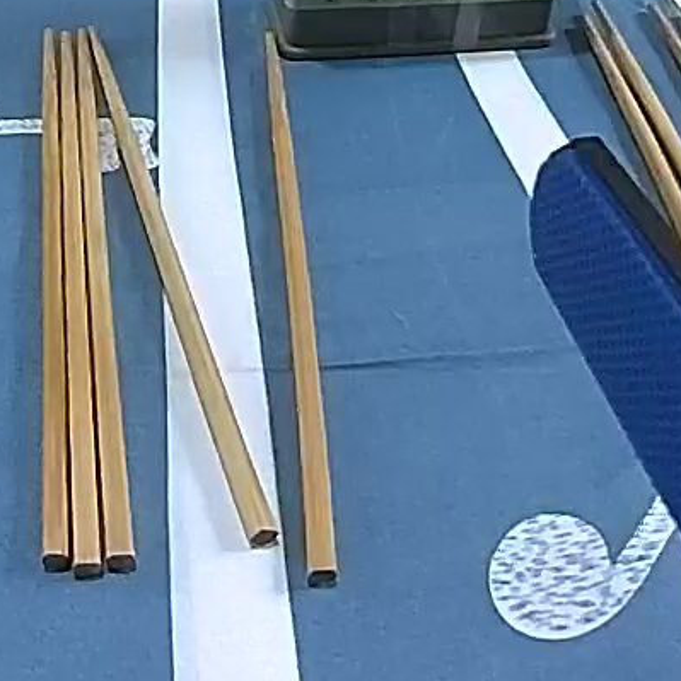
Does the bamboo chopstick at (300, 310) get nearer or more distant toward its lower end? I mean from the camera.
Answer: nearer
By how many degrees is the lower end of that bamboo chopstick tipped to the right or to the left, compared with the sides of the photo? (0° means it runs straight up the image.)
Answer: right by 6°
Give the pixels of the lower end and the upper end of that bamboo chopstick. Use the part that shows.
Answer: (323, 586) and (268, 31)
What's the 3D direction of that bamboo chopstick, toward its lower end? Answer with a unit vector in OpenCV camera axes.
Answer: x=0.11, y=0.72, z=-0.68
